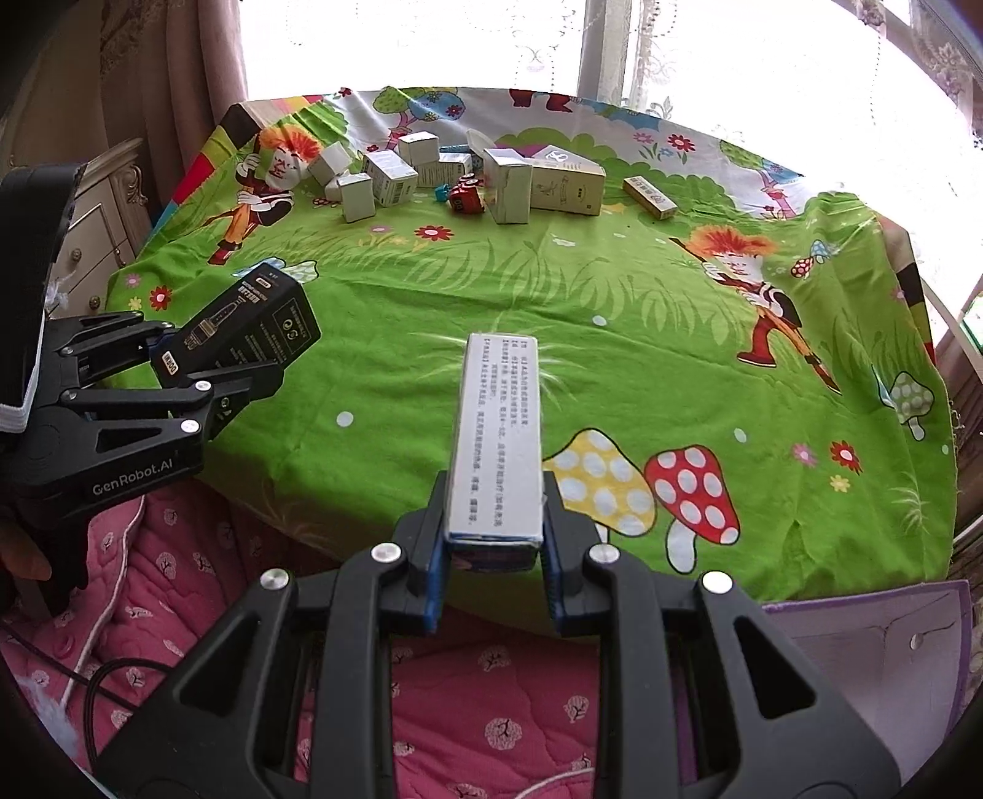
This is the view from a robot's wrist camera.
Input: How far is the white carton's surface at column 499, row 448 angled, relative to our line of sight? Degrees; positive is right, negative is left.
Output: 4
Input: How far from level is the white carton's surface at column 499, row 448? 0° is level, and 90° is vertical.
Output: 3°
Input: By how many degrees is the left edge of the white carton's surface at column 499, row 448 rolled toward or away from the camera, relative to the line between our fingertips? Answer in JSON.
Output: {"direction": "toward", "degrees": 3}
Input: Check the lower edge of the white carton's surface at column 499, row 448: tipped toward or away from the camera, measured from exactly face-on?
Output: toward
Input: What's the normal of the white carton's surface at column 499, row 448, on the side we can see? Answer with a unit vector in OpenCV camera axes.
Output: (0.05, -0.61, -0.79)
